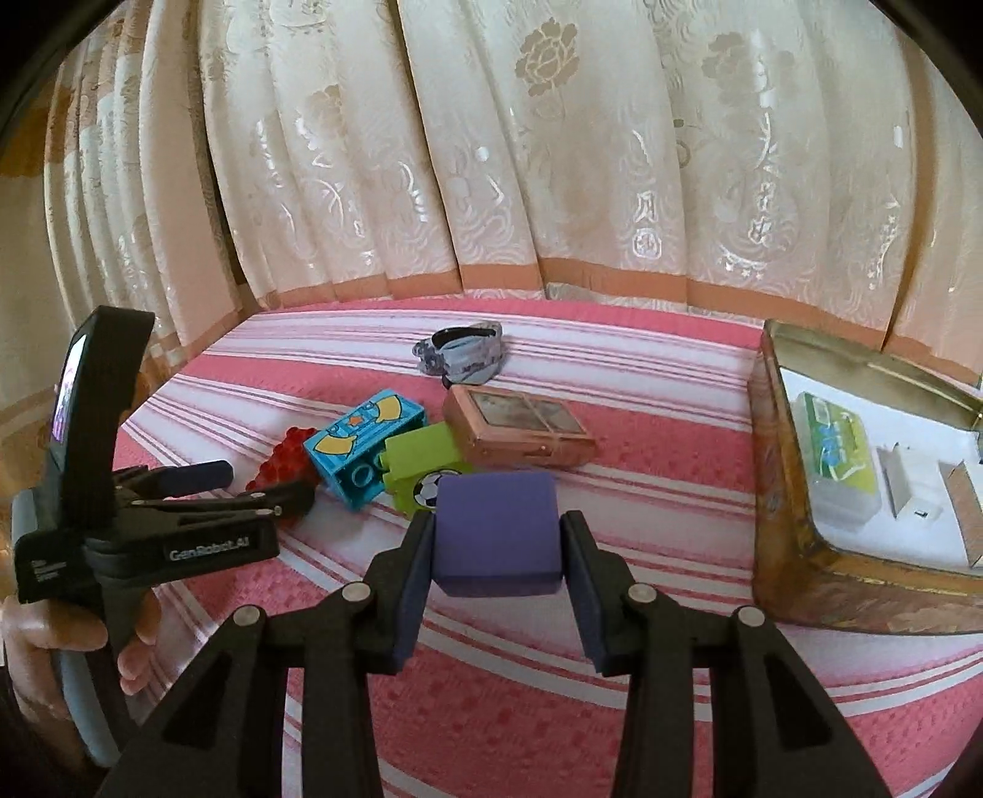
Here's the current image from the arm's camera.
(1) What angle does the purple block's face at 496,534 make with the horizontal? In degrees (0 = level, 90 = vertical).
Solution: 12 deg
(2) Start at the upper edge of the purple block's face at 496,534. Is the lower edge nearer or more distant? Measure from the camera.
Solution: nearer
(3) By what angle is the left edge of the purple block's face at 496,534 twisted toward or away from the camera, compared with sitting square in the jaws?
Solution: 7 deg away from the camera
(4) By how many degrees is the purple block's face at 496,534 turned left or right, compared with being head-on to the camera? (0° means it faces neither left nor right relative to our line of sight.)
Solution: 7 deg left
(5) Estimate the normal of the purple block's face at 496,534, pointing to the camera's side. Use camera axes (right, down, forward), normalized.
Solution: [-0.12, -0.67, -0.74]
